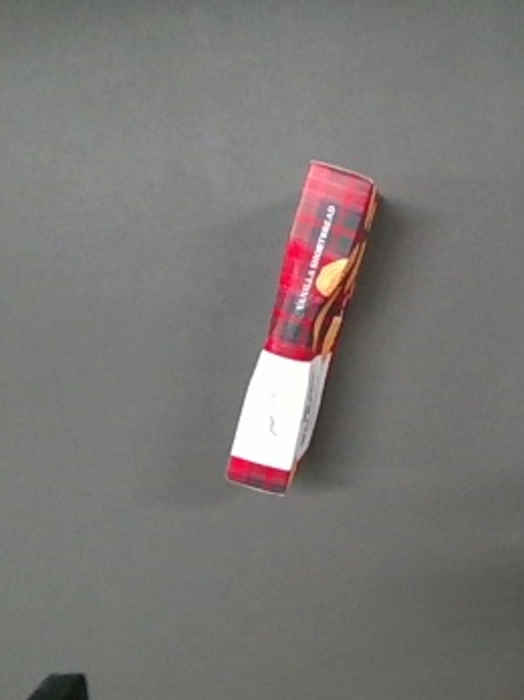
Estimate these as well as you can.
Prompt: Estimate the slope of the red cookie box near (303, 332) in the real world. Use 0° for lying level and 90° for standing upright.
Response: 1°

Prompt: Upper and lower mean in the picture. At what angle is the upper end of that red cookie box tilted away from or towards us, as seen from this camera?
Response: Towards by 7°

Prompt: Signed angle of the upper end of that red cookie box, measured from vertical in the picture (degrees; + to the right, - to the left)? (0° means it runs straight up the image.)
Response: 16

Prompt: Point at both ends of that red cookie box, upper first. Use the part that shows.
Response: (349, 171) and (259, 489)

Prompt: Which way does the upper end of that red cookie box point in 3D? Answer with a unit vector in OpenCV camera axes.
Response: [0.26, -0.95, -0.16]

